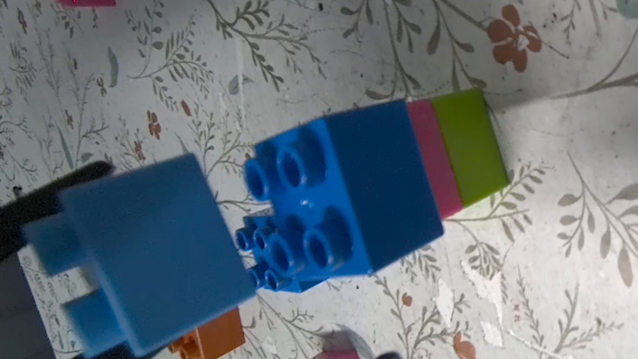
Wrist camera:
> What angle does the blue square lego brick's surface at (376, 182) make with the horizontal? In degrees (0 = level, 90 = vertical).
88 degrees
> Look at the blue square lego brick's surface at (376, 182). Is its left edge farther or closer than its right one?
closer
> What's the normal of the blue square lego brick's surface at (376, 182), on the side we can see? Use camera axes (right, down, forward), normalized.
(0.41, -0.09, -0.91)
